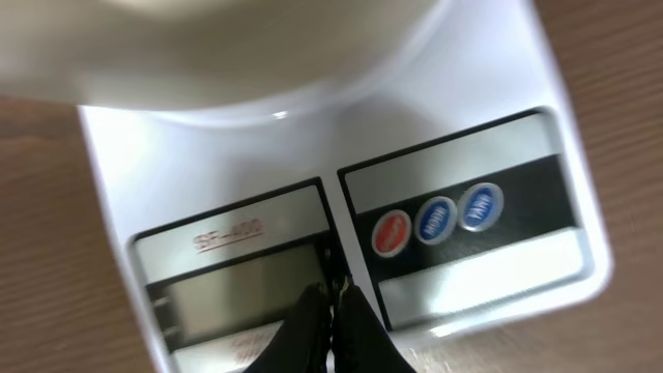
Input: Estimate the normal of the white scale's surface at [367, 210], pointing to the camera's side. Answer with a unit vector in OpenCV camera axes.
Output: [-0.06, 0.03, -1.00]
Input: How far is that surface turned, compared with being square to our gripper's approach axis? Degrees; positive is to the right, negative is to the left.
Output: -3
